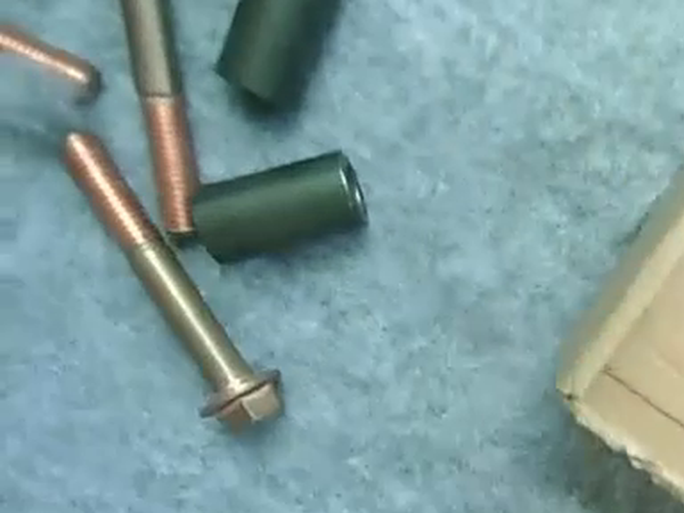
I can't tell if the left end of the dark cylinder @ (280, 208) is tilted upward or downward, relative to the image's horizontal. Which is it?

down

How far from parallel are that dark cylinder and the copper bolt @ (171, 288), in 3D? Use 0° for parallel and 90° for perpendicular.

76°

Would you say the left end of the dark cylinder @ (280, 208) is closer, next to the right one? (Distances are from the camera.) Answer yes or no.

no

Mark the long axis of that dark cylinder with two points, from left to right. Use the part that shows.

(196, 233) and (360, 185)

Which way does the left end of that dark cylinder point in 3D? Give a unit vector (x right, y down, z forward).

[-0.93, 0.31, 0.21]

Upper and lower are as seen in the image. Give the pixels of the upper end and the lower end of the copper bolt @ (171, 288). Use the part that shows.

(70, 133) and (261, 424)

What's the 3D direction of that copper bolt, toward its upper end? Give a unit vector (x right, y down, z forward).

[-0.50, -0.85, 0.19]

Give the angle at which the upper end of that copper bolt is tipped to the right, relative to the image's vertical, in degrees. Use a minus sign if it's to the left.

-33

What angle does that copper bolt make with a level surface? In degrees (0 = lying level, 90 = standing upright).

6°

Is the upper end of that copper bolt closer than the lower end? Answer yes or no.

no

